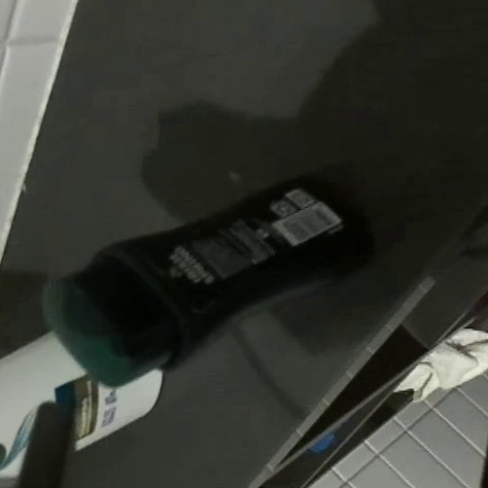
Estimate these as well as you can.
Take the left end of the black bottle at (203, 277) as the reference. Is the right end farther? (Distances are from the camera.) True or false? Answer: true
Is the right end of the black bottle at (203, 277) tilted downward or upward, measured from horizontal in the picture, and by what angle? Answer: 26° upward
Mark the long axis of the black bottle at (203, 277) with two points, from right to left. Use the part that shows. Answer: (355, 201) and (59, 348)
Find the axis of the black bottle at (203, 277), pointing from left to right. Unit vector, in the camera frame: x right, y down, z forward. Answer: x=0.59, y=-0.28, z=0.76
